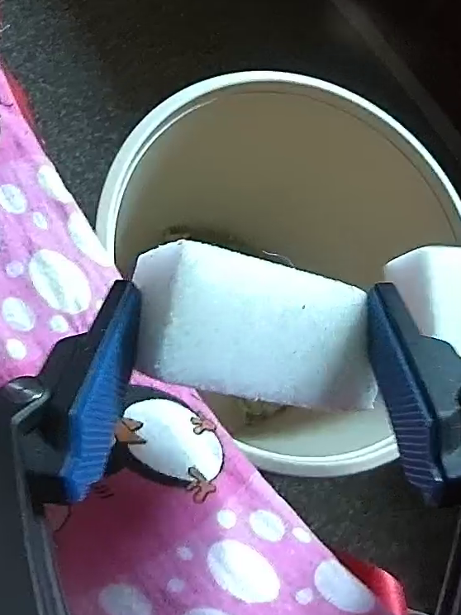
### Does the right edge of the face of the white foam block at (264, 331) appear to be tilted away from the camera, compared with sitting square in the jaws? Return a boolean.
true

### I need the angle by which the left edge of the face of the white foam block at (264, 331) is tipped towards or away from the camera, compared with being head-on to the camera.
17 degrees towards

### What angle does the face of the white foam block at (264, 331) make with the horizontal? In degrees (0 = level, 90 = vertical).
18 degrees

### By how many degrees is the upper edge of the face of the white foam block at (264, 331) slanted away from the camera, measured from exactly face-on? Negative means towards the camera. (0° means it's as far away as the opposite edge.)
-8

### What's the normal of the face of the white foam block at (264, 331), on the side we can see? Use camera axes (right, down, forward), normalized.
(0.22, 0.08, -0.97)

